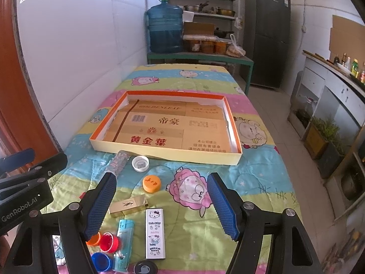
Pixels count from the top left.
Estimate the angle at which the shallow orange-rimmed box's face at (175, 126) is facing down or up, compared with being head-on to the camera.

Up by 51 degrees.

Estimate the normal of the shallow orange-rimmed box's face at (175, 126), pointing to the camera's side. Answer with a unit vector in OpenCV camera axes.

x=0.05, y=-0.73, z=-0.68

